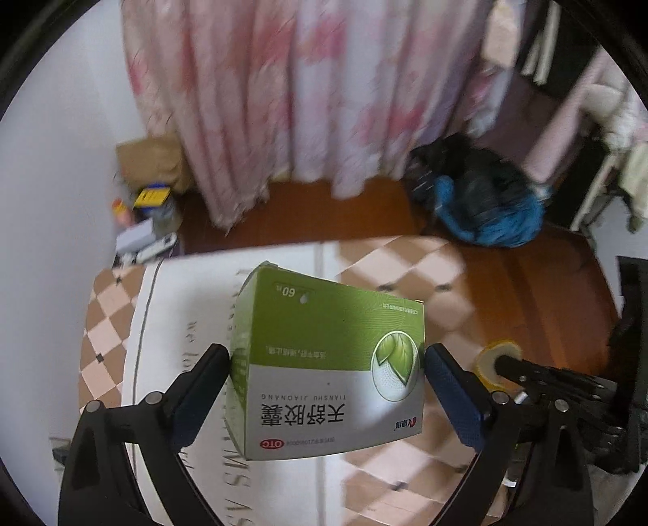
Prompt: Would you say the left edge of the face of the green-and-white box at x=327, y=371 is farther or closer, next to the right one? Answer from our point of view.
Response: closer

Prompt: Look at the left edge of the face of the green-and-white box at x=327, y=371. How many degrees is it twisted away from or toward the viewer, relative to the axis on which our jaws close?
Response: 26° toward

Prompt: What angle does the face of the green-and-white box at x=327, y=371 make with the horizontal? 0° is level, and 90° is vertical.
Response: 26°

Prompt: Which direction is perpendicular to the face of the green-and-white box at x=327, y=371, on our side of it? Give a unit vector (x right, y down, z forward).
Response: [0.44, -0.27, -0.86]

